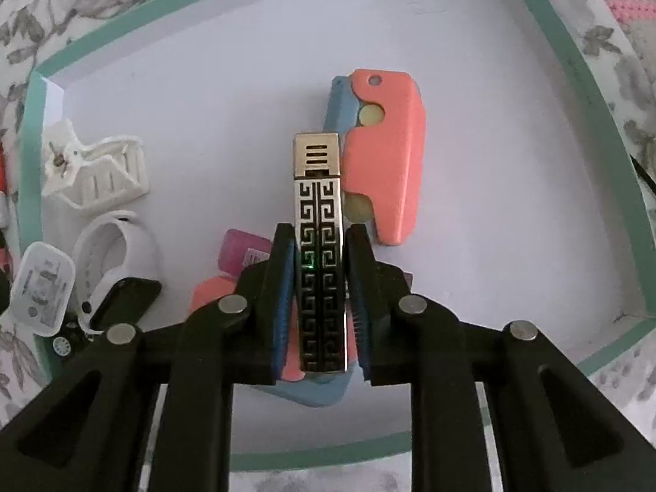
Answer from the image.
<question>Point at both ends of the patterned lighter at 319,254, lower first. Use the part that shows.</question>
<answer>322,374 and 316,133</answer>
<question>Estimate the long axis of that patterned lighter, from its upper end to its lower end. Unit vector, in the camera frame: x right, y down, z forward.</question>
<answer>x=0.03, y=1.00, z=0.03</answer>
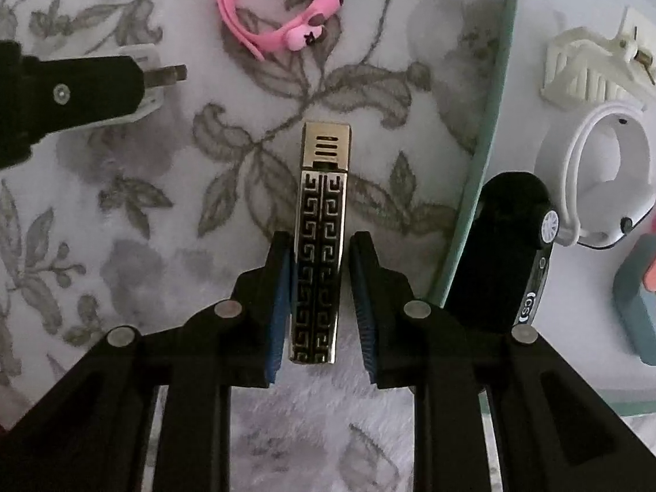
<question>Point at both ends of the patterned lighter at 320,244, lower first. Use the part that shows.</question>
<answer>308,363 and 330,123</answer>
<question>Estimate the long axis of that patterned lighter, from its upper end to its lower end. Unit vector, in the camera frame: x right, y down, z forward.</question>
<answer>x=-0.09, y=0.98, z=0.17</answer>
